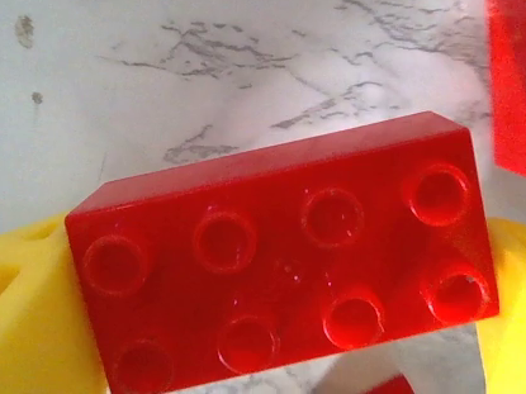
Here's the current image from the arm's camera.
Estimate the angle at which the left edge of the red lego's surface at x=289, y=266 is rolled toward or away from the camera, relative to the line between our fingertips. 2° toward the camera
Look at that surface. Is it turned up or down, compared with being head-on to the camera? down
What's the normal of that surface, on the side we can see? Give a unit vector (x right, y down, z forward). [-0.03, 0.27, -0.96]
